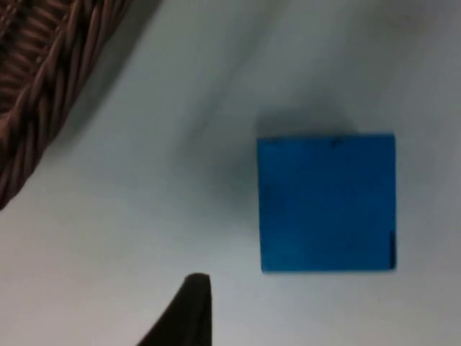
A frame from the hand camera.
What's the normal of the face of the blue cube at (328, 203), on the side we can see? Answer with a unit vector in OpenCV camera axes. [-0.06, 0.03, -1.00]
